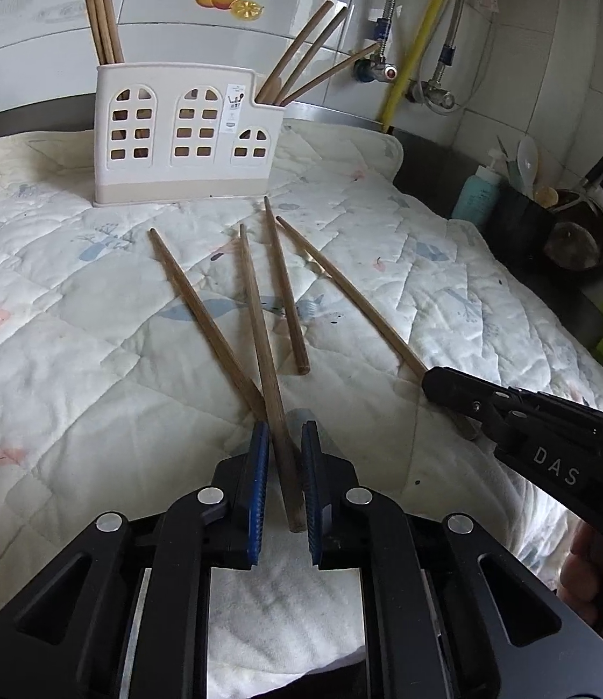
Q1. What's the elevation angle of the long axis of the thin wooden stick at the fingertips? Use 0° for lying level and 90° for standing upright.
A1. 0°

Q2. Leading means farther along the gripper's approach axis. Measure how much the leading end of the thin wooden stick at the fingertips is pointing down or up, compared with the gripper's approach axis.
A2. 31° up

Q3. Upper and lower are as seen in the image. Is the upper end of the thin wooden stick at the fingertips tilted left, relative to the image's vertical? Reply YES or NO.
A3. YES

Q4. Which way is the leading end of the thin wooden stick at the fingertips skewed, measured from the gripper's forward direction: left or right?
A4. left

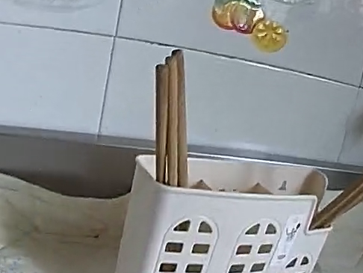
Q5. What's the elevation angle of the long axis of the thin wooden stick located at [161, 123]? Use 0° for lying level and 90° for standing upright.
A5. 64°

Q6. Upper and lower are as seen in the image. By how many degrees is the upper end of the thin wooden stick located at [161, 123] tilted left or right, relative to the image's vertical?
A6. 0°

